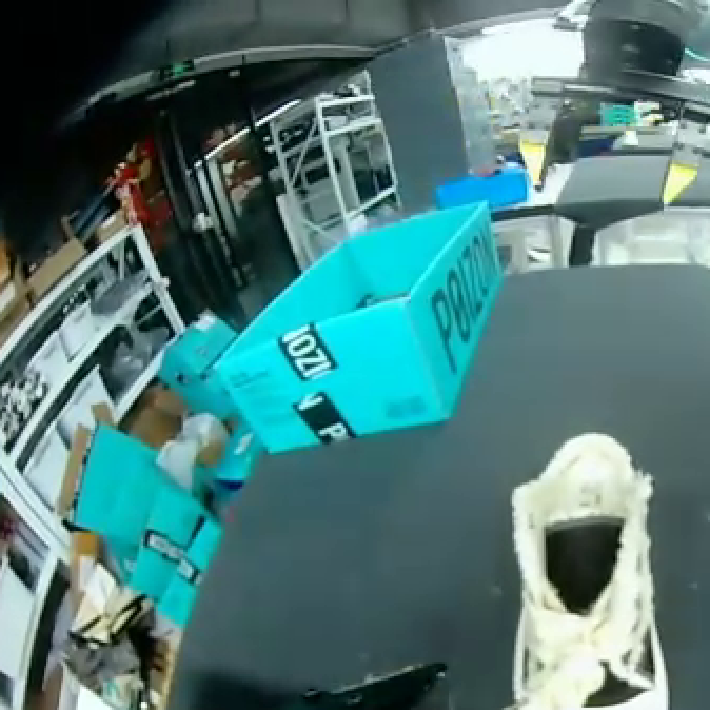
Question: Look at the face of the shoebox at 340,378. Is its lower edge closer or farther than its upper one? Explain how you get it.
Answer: Normal (right, down, forward): [-0.32, 0.55, -0.77]
Result: Farther.

